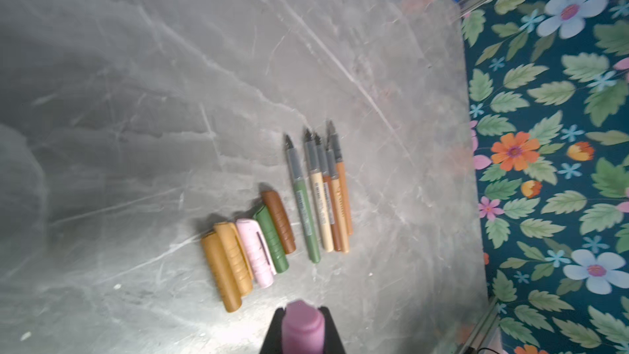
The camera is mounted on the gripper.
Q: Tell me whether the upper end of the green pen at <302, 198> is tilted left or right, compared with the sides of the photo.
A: left
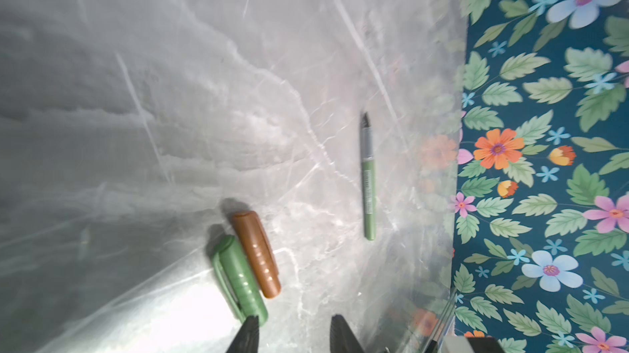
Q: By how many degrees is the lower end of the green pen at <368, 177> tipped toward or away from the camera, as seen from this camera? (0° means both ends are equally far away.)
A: away from the camera by 8°
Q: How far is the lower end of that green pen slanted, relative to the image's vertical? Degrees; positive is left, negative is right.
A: -2
